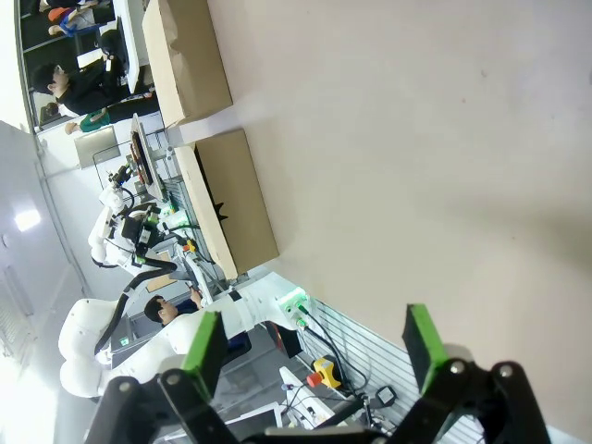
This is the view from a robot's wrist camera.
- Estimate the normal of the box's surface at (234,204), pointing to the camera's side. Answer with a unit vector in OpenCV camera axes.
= x=0.49, y=0.16, z=-0.86
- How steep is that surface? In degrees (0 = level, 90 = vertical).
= 89°
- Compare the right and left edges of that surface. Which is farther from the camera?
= the right edge
